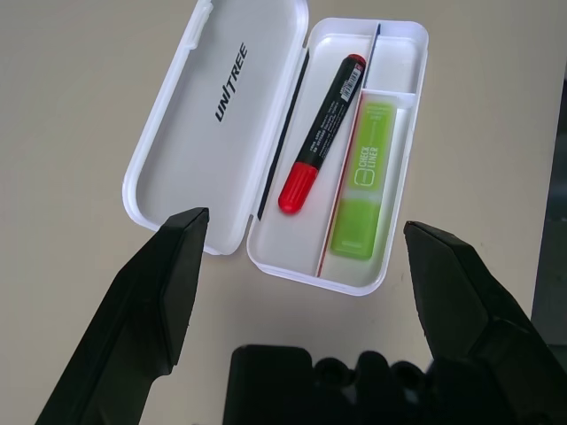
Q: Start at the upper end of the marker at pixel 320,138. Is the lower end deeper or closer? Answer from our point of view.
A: Closer.
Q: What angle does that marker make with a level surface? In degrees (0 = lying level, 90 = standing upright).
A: 1 degree.
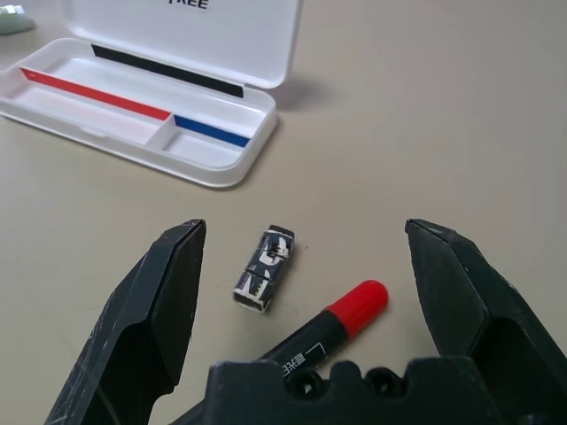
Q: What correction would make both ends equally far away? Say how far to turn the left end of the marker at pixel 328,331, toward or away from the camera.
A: Turn it away from the camera by 24 degrees.
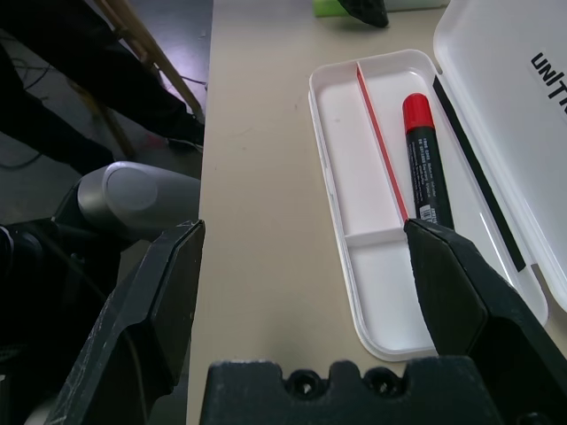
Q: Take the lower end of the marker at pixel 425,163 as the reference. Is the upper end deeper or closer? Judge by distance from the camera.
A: Deeper.
